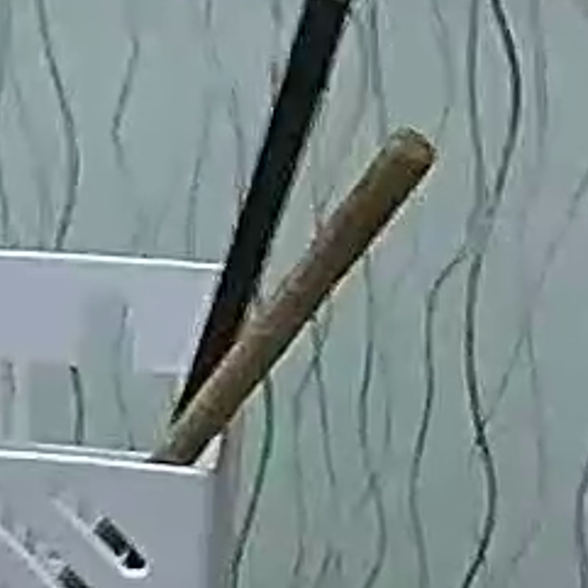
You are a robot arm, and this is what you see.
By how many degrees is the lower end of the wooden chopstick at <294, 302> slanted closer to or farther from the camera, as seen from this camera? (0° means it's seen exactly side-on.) Farther from the camera by 38°.
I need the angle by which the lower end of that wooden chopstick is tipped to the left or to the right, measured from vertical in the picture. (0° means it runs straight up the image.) To the left by 38°.
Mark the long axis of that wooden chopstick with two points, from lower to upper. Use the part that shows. <163, 467> and <423, 137>
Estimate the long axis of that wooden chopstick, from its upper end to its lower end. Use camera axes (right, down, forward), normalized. x=-0.50, y=0.63, z=0.60
